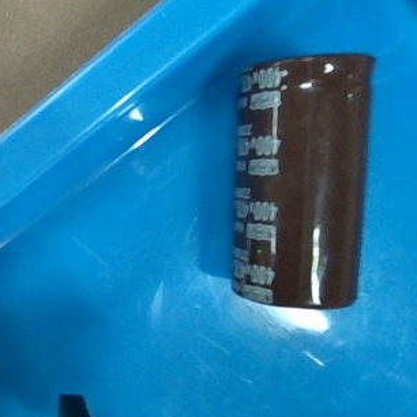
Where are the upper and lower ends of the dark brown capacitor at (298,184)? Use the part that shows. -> (307,56) and (289,306)
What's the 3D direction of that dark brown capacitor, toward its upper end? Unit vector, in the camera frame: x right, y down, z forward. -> x=0.03, y=-0.99, z=-0.11
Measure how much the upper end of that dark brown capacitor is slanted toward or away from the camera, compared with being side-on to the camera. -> toward the camera by 4°
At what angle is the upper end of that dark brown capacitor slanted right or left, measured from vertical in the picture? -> right by 4°
